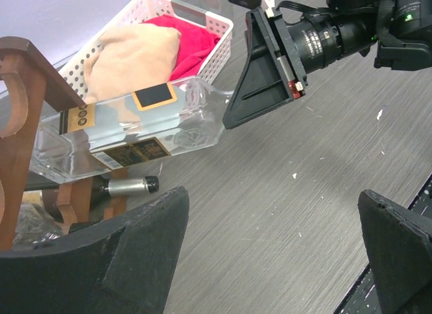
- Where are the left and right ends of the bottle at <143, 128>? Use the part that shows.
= <26, 162> and <233, 100>
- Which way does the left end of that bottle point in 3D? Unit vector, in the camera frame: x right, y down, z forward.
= [-0.94, 0.29, 0.18]
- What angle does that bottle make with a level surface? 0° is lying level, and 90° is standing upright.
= 10°
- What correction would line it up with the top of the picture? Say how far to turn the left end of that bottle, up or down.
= turn it up by 17°
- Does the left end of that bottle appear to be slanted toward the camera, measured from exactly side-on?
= no
